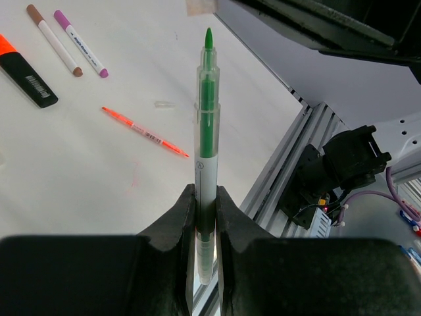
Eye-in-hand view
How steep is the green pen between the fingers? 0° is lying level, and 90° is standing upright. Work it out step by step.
Ends: upper 209,28; lower 204,284
Axis, lower to upper (right, down, forward): [0.02, -0.90, -0.44]
Up: [0.49, -0.45, -0.75]
Result: 48 degrees.
